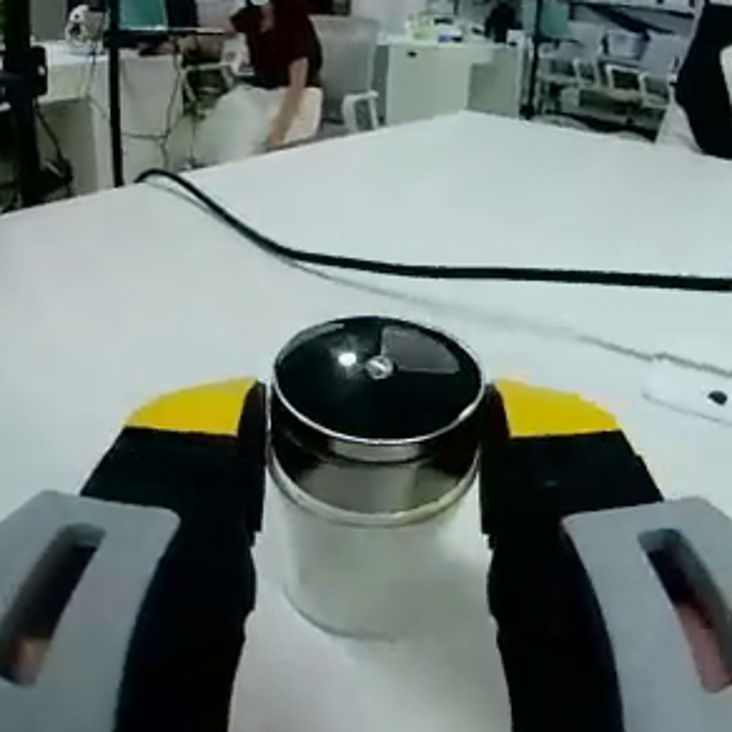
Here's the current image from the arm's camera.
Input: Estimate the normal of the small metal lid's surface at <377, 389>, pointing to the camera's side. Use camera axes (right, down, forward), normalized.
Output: x=0.06, y=-0.71, z=-0.70
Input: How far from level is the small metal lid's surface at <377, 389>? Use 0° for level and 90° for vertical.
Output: 7°.
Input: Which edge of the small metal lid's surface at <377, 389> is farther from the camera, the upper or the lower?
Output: Upper.
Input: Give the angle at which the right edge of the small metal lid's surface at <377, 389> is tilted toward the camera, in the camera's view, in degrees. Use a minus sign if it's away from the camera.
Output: -6
